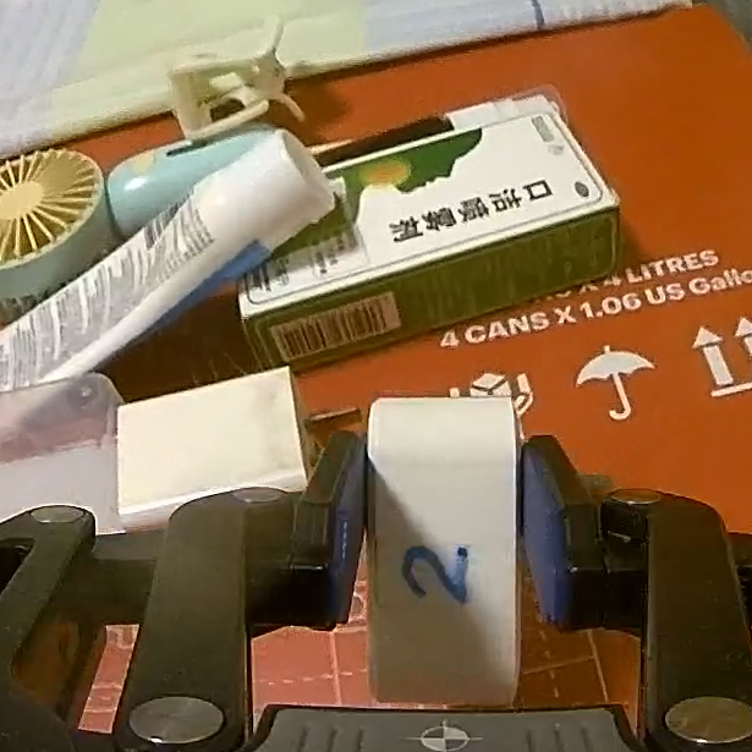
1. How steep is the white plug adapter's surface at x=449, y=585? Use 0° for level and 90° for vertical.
41°
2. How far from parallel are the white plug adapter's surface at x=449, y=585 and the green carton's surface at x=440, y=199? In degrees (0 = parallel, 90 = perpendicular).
42°
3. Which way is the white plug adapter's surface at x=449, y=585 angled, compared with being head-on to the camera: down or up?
down
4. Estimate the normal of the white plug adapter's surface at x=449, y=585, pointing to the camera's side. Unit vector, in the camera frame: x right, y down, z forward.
[-0.13, 0.10, -0.99]
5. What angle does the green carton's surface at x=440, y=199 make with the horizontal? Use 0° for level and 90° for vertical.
1°
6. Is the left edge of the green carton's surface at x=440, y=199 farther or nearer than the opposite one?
farther
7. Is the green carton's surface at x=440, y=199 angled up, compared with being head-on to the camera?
yes
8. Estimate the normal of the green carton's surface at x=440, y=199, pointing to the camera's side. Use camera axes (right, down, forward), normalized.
[-0.18, -0.59, -0.79]
